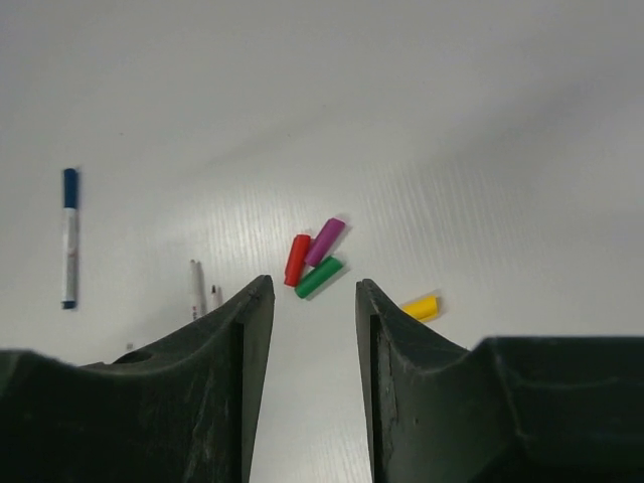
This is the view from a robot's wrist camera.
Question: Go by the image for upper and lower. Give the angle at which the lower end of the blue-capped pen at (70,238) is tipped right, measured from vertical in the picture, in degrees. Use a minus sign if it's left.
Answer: -1

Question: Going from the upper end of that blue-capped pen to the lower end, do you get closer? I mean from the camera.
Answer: Yes

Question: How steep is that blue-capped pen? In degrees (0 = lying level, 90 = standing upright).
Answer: 1 degree

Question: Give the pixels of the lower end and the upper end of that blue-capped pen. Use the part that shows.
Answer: (69,308) and (71,168)

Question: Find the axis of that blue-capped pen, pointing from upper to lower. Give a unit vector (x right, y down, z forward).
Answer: x=0.10, y=0.98, z=-0.18

